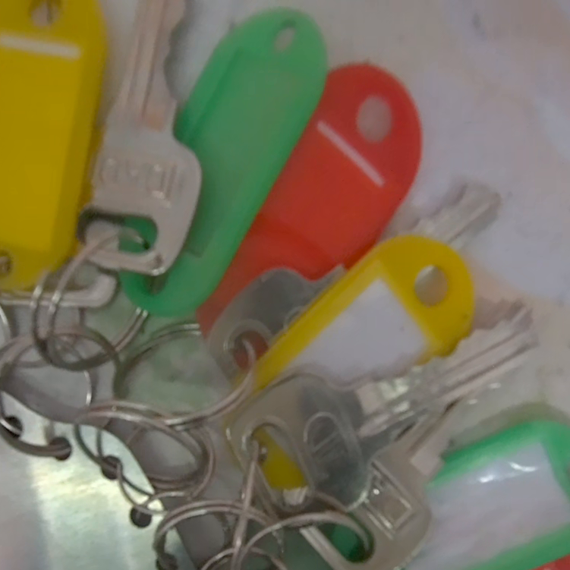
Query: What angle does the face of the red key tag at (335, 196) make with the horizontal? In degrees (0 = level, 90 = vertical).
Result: 12°
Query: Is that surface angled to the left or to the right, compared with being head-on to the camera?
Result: Right
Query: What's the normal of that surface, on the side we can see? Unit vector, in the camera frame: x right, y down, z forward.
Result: x=0.20, y=-0.04, z=-0.98
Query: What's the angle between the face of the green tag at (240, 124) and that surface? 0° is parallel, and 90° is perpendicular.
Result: 34°
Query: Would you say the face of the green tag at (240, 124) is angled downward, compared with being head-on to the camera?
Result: No
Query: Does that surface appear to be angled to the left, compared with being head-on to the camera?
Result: Yes
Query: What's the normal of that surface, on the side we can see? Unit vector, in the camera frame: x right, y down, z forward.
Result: x=-0.29, y=-0.35, z=-0.89
